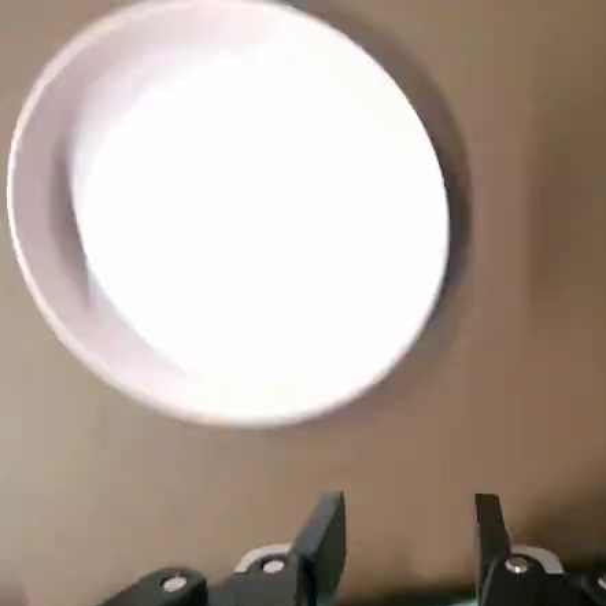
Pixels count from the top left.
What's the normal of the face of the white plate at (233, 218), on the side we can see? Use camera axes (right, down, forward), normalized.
x=-0.07, y=0.18, z=-0.98
